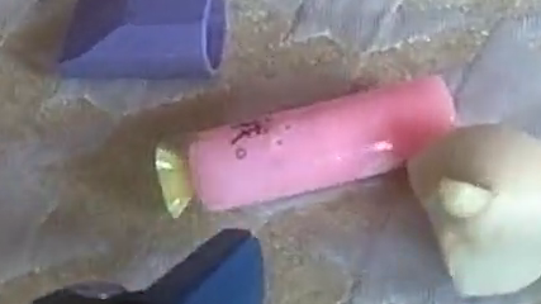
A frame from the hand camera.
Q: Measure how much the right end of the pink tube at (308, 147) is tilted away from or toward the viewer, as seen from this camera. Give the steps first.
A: Ends: right (454, 103); left (162, 189)
Axis, left to right (right, down, forward): x=0.96, y=-0.28, z=-0.06
Result: 1 deg toward.
